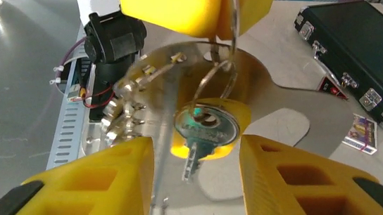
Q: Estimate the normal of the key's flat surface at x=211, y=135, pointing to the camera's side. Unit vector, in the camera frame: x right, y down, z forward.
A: (-0.09, 0.47, -0.88)
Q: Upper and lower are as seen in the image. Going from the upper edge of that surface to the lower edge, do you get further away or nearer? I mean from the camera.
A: Further away
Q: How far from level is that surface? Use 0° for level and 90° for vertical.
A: 62°
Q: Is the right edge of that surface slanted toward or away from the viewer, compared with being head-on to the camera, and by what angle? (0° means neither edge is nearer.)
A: 2° toward the viewer
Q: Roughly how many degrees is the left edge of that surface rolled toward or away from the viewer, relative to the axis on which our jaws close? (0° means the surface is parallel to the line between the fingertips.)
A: 5° away from the viewer
